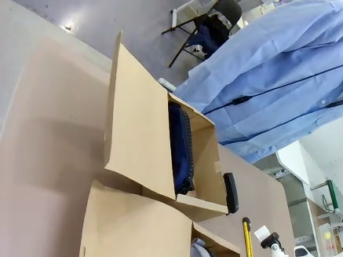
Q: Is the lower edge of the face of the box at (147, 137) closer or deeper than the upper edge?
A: closer
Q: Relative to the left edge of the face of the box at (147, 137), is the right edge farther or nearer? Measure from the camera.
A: farther
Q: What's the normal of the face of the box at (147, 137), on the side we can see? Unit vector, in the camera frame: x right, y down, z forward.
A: (0.90, -0.29, -0.33)
